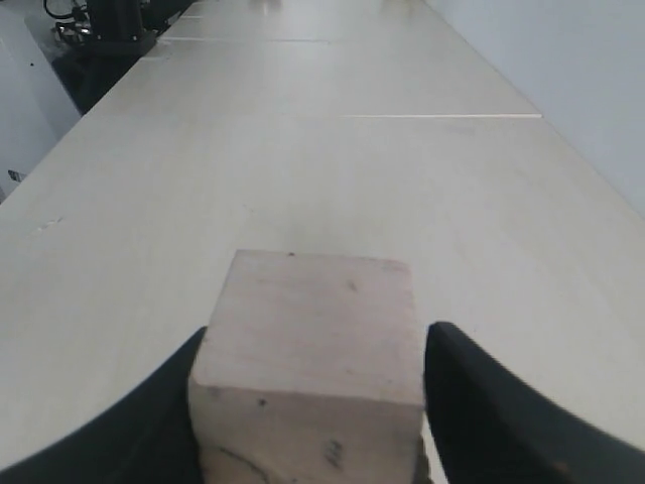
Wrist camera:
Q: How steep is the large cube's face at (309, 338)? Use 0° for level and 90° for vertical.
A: 1°
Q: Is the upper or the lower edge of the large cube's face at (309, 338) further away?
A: the upper edge
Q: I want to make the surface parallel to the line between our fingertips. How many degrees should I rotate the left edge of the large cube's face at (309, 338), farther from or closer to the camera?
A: turn it closer to the camera by 2°
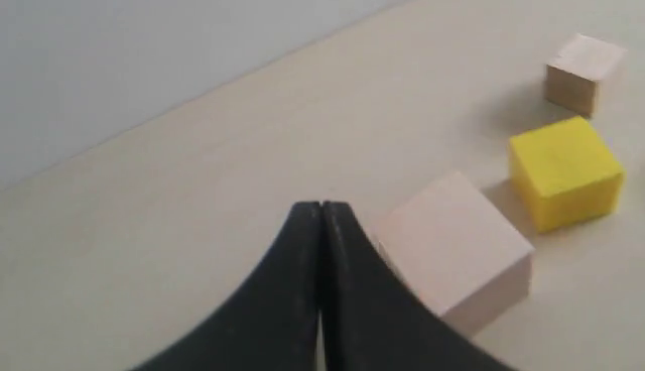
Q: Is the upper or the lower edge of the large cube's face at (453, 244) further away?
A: the upper edge
